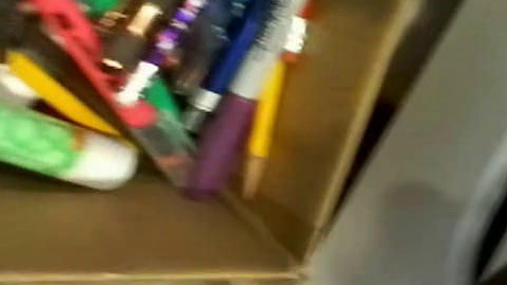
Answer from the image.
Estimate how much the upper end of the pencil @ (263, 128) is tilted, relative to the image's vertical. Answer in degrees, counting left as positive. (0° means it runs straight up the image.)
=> -13
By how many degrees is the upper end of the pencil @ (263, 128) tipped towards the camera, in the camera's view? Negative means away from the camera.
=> 7
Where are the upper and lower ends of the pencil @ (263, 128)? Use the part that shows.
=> (279, 59) and (246, 199)
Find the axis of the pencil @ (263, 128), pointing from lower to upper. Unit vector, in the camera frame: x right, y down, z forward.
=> (0.19, -0.97, -0.13)
